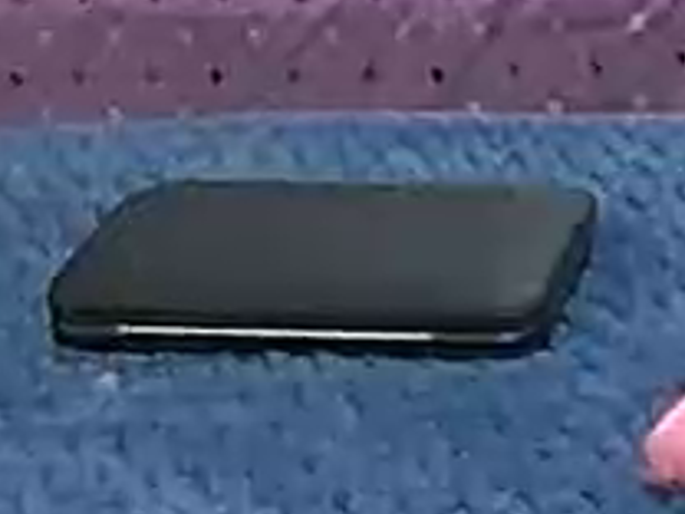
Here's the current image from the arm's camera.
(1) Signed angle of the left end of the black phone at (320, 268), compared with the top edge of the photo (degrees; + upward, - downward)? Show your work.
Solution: Ends: left (50, 271); right (594, 267)
Result: 0
